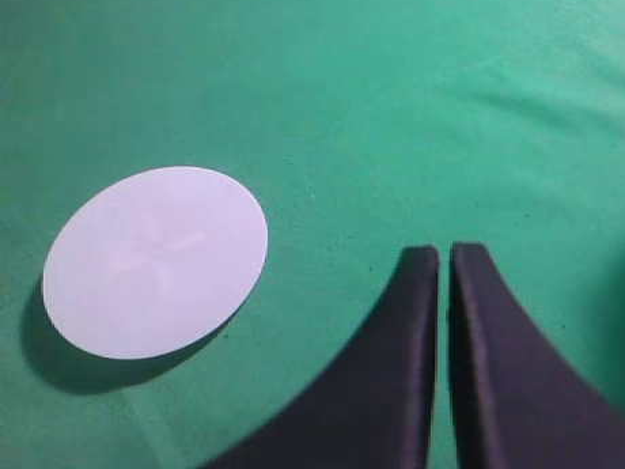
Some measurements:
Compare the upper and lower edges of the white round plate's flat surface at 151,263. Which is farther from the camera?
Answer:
upper
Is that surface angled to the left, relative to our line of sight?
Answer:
yes
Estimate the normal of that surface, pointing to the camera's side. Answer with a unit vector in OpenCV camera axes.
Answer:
(-0.17, -0.50, -0.85)
